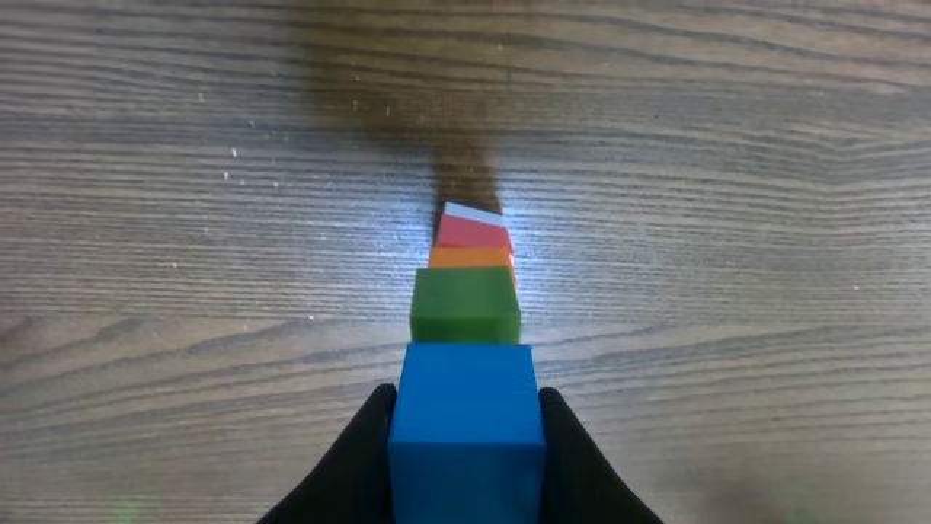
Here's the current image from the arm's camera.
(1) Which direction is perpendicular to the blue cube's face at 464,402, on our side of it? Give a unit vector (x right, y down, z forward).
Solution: x=0.01, y=-0.86, z=-0.52
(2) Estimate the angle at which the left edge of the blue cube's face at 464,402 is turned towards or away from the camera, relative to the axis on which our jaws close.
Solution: away from the camera by 1 degree
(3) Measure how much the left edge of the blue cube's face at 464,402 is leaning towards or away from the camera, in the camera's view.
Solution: towards the camera by 1 degree
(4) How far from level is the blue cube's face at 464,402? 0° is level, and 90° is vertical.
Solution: 82 degrees
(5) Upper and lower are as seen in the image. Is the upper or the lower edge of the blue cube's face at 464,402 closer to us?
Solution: the lower edge
